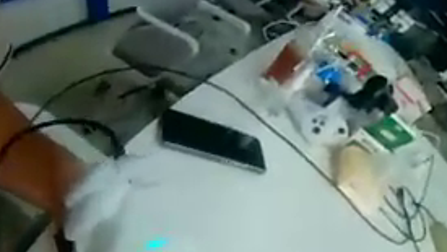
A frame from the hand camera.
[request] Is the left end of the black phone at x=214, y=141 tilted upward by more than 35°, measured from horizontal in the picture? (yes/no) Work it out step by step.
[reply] Ends: left x=158, y=124; right x=270, y=159
Result: no
